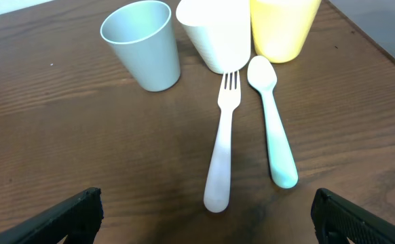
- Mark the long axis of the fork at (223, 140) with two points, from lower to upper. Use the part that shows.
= (214, 212) and (232, 70)
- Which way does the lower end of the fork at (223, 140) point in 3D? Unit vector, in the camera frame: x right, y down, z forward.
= (-0.17, 0.80, -0.58)
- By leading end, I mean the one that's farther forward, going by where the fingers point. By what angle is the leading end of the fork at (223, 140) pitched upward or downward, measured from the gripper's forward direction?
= 28° upward
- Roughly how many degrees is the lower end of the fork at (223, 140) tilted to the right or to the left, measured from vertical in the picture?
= 7° to the left
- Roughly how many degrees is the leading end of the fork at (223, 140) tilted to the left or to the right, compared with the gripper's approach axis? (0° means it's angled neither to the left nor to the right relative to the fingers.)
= 10° to the right
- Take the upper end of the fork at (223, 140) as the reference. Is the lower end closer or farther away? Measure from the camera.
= closer
